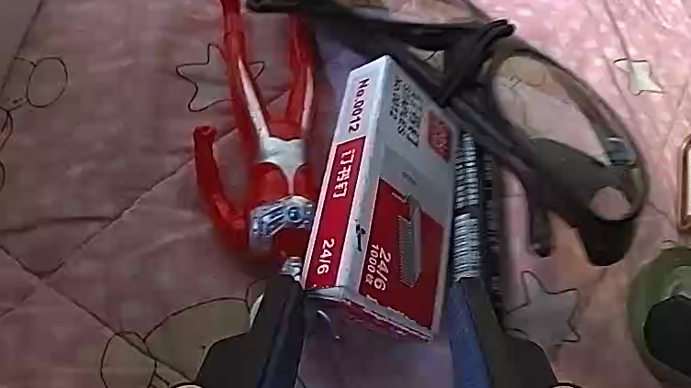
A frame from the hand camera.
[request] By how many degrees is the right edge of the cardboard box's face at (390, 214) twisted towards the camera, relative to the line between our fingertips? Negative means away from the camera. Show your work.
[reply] Normal (right, down, forward): x=0.65, y=-0.22, z=-0.72
Line between the fingertips: x=1.00, y=0.01, z=-0.04
Result: -43
